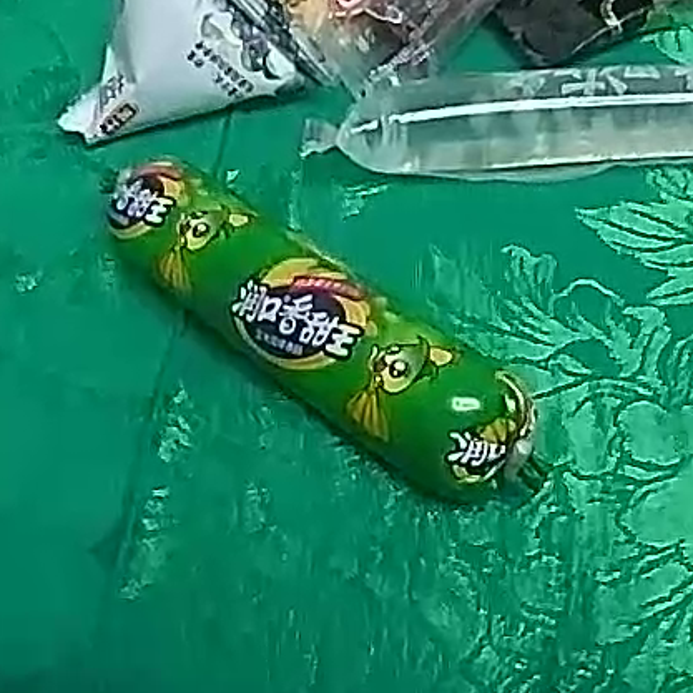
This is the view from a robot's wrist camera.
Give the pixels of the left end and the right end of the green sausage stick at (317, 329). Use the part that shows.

(117, 178) and (518, 479)

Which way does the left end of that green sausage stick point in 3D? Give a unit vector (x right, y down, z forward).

x=-0.72, y=-0.53, z=0.45

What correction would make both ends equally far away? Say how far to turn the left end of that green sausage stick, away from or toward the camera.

turn it 30° toward the camera

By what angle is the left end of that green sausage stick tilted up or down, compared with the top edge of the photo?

37° up

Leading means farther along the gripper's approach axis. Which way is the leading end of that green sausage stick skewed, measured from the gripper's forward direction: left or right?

left

